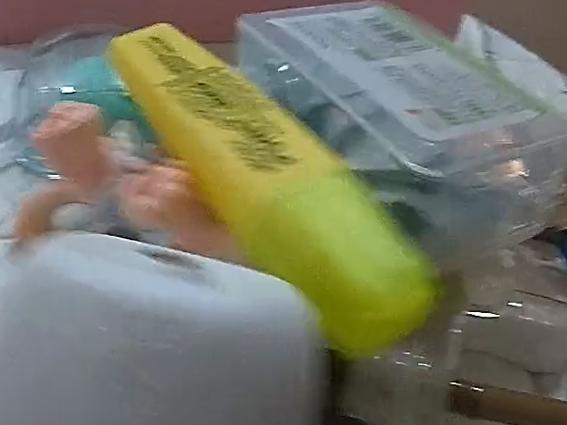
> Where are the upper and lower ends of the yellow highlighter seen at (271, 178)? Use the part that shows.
(123, 29) and (406, 337)
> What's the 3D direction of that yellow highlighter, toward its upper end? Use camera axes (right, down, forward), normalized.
[-0.54, -0.61, 0.58]
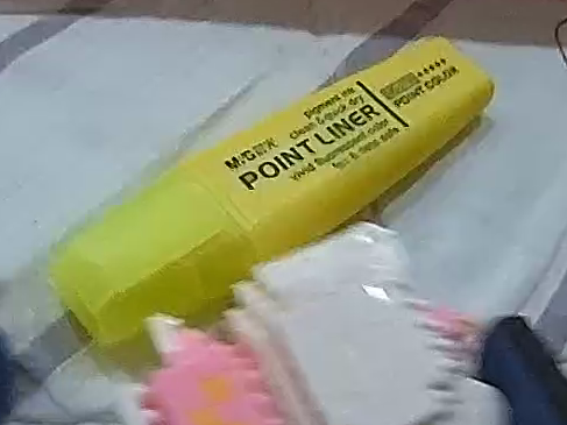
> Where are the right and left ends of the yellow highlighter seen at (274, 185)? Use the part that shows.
(481, 62) and (65, 304)
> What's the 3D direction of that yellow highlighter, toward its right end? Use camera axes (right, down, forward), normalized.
[0.75, -0.46, 0.48]
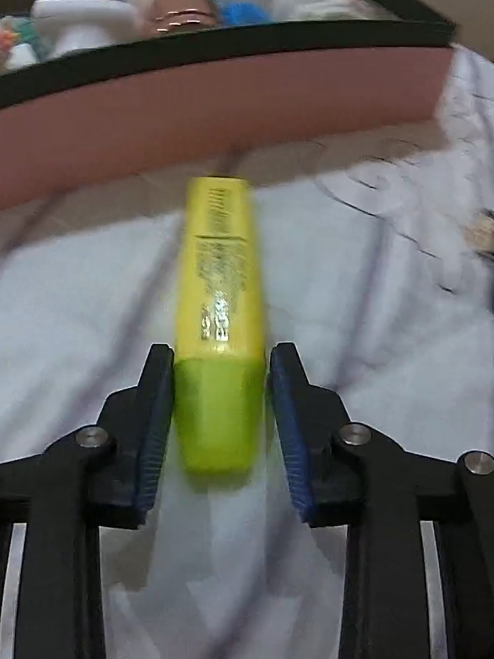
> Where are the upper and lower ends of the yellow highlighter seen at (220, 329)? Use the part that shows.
(218, 176) and (222, 480)
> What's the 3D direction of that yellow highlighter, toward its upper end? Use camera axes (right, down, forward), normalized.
[-0.04, -0.90, 0.44]
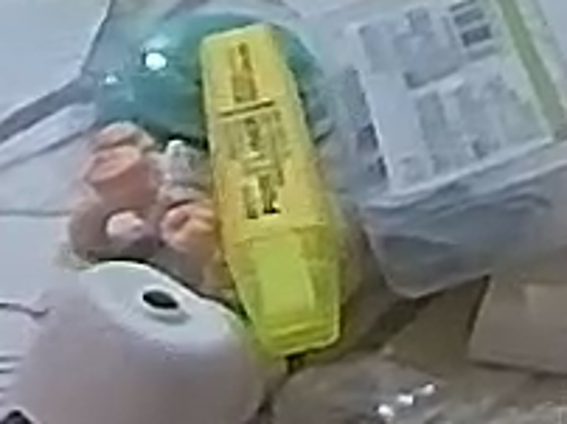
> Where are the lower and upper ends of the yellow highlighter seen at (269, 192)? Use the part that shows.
(301, 357) and (236, 25)
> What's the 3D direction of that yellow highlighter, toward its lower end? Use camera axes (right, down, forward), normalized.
[0.16, 0.80, -0.58]
